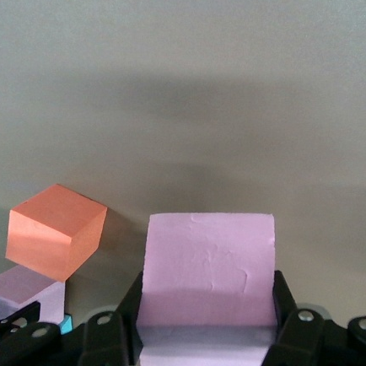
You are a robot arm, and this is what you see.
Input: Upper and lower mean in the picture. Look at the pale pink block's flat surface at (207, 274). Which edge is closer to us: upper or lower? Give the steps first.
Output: Normal (right, down, forward): [-0.14, -0.49, -0.86]
Result: The lower edge.
